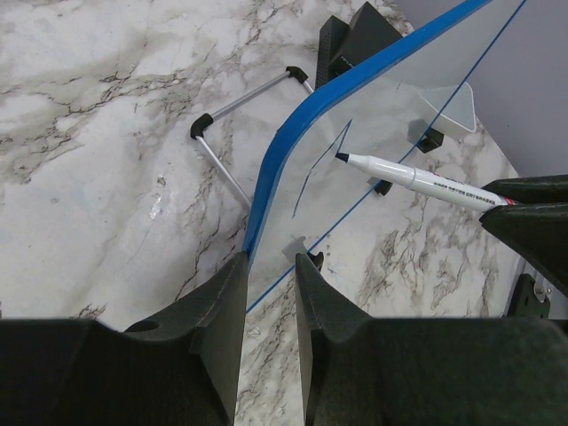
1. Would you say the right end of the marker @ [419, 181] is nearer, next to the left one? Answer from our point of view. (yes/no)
No.
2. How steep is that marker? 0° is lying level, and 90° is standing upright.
19°.
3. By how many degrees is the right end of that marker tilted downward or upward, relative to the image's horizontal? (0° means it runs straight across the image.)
Down by 18°.
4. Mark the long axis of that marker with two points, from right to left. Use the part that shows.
[514, 211] and [336, 154]
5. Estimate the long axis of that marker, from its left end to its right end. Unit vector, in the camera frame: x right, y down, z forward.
[0.95, 0.28, 0.09]
